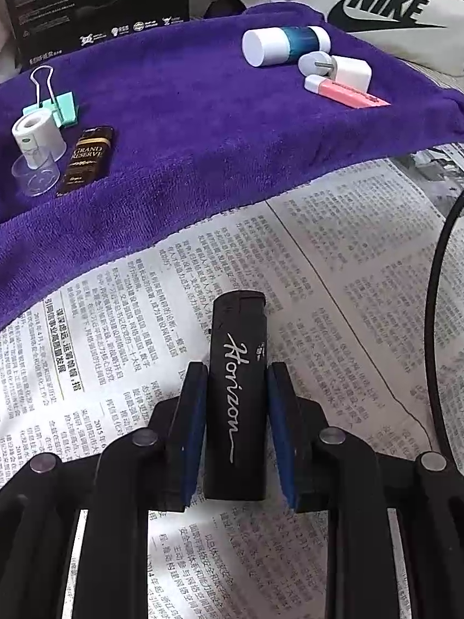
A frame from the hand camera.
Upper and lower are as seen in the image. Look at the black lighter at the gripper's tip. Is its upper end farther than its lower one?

yep

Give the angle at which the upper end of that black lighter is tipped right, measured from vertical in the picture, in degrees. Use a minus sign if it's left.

2

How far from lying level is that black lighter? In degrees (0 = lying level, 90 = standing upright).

2 degrees

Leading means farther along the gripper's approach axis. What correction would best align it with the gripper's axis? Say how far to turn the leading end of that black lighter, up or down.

turn it down by 45 degrees

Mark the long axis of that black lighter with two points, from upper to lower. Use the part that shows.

(239, 290) and (233, 501)

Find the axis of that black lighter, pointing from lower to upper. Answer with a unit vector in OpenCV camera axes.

(0.03, -0.90, 0.43)

